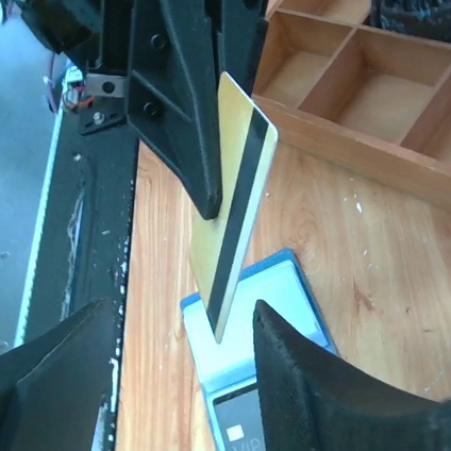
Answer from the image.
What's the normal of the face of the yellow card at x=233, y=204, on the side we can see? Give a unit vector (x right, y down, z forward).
x=-0.93, y=-0.01, z=-0.36
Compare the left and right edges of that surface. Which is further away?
the left edge
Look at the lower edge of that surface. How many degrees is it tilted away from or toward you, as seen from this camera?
toward me by 4 deg
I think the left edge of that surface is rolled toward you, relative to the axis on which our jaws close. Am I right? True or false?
false
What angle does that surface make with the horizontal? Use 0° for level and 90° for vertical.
48 deg
